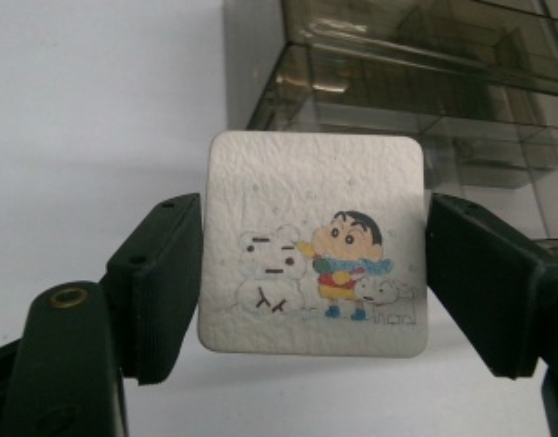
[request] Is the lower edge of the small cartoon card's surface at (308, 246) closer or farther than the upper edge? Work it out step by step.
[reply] Normal (right, down, forward): (-0.01, -0.22, -0.97)
Result: Closer.
